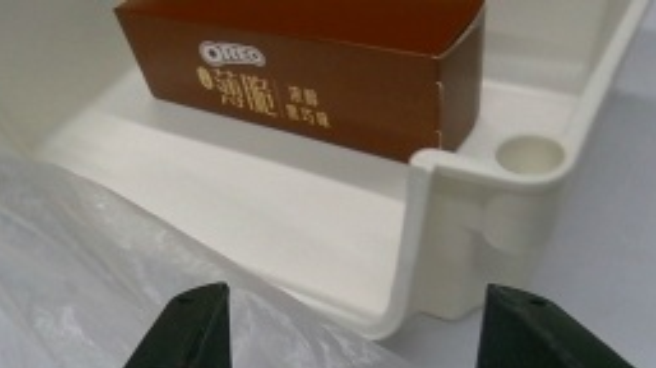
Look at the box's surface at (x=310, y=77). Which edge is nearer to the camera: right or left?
right

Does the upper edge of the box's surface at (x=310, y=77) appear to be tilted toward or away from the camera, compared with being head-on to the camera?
toward

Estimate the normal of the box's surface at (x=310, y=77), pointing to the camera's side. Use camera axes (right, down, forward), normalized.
x=-0.53, y=0.61, z=-0.59

